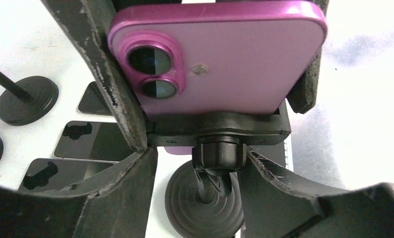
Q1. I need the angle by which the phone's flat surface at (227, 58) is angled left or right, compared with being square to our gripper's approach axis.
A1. right by 1 degree

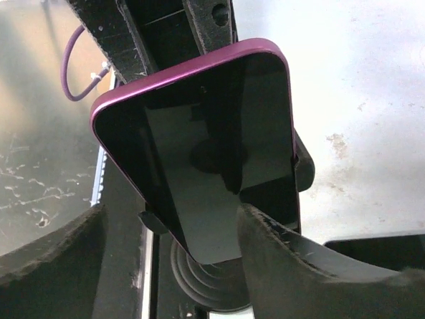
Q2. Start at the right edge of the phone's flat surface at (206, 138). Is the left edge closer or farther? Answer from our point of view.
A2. closer

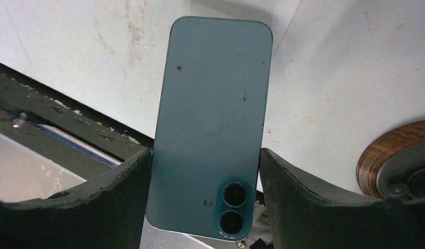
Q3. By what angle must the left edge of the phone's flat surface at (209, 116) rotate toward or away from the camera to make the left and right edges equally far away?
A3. turn it away from the camera by 1 degree

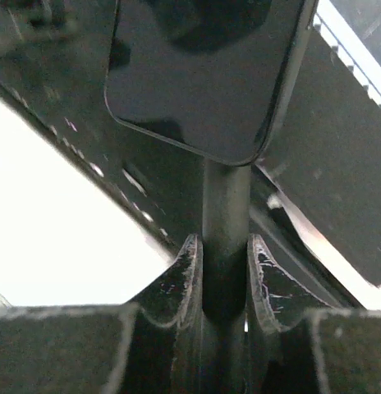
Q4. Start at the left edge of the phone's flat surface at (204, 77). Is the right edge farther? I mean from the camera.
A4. nope

